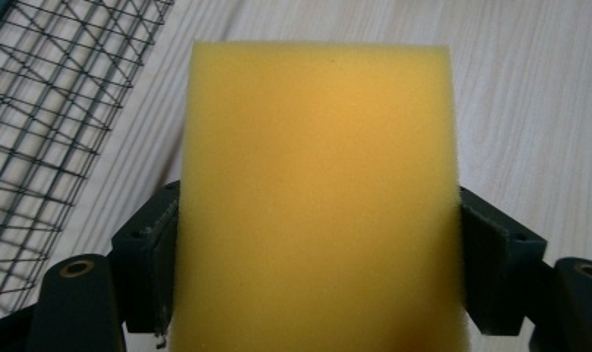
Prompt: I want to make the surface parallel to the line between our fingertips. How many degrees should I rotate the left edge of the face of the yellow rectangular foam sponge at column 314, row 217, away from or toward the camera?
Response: turn it 1 degree away from the camera

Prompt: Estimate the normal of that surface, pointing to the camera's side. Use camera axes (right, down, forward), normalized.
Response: [0.07, -0.13, -0.99]

